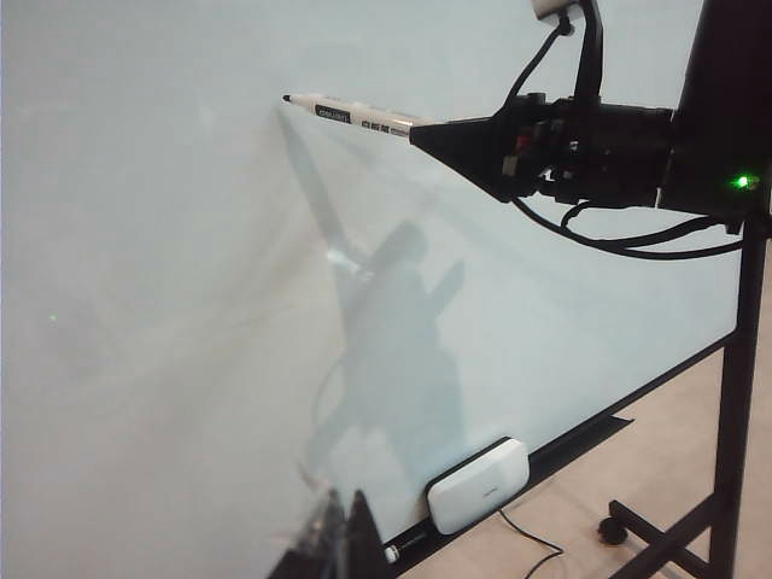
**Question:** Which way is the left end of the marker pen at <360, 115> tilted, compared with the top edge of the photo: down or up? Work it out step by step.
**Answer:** Ends: left <283, 96>; right <435, 132>
Result: up

